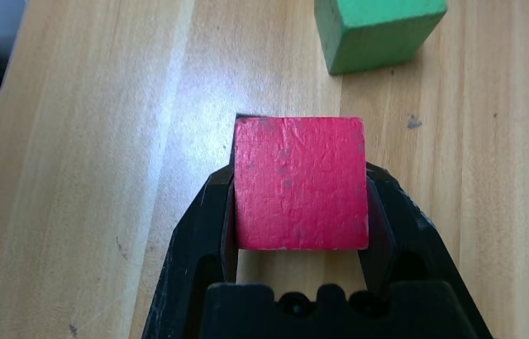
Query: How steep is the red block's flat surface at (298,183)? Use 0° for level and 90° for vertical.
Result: 4°
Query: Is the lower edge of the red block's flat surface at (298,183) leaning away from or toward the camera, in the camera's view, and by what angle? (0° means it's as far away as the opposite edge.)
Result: toward by 4°
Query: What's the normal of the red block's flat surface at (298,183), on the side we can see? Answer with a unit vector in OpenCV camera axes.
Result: (-0.02, -0.11, -0.99)
